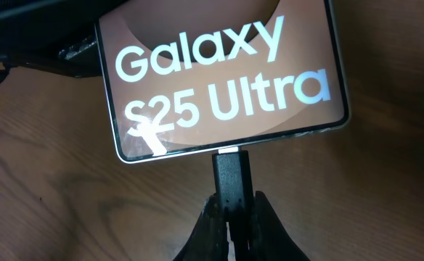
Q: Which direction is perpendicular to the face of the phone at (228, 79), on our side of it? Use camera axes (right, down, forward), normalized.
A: (-0.21, 0.03, -0.98)
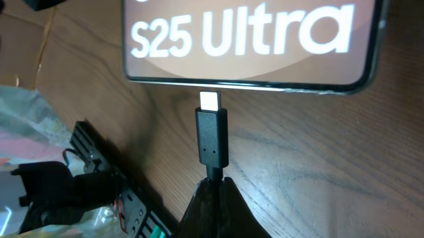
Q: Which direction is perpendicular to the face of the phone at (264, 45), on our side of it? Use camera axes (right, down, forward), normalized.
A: (-0.52, 0.17, -0.84)
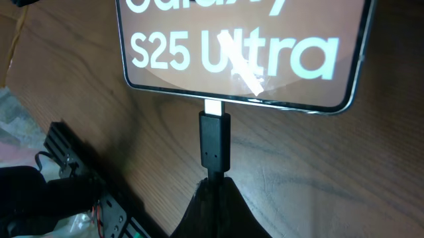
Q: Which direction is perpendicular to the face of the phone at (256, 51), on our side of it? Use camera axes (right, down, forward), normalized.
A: (-0.43, 0.29, -0.85)
